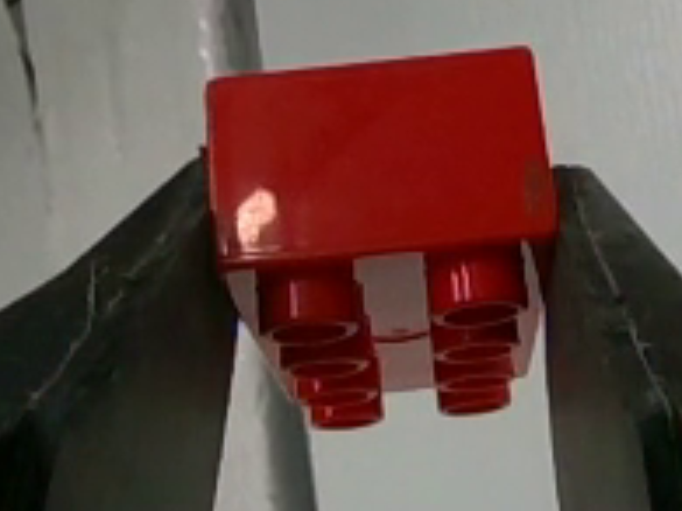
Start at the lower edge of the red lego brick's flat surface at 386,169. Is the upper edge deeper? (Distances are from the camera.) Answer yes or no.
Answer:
yes
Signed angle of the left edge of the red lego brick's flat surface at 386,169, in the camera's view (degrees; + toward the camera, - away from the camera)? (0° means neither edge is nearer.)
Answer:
-3
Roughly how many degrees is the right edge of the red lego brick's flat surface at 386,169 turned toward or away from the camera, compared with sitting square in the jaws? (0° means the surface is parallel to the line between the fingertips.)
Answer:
0°
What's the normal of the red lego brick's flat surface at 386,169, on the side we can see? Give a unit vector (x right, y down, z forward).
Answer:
[-0.08, -0.26, -0.96]
